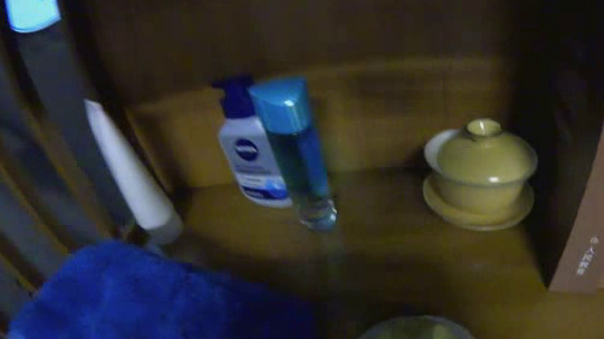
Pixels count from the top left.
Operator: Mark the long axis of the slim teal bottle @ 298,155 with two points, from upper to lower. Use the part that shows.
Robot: 276,79 and 322,231
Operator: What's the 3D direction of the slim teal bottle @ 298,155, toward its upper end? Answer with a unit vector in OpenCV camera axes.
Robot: [-0.22, -0.79, -0.57]
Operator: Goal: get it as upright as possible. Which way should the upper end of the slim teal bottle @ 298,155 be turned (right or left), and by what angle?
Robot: turn it 1 degree left
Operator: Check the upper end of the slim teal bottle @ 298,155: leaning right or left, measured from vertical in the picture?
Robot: left
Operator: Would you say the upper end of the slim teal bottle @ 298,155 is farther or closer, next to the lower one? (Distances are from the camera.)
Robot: closer
